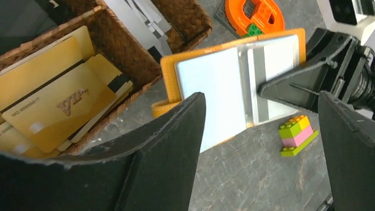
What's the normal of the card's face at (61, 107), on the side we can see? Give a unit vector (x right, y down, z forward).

x=0.48, y=-0.16, z=-0.86

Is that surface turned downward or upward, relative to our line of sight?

up

